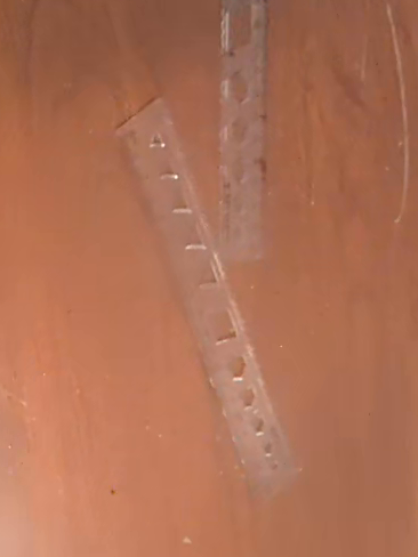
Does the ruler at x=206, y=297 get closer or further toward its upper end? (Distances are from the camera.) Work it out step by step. Ends: upper x=137, y=108; lower x=277, y=491
Axis, lower to upper (right, down, forward): [-0.32, -0.85, -0.42]
Result: Closer
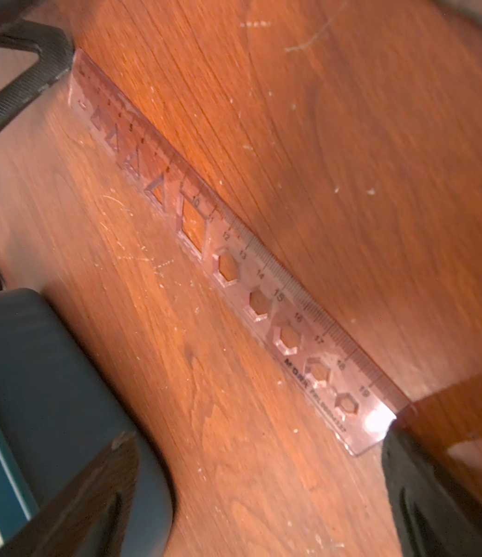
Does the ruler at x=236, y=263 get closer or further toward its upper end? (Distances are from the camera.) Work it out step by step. Ends: upper x=62, y=63; lower x=386, y=435
Axis, lower to upper (right, down, forward): [-0.63, -0.68, 0.37]
Result: Further
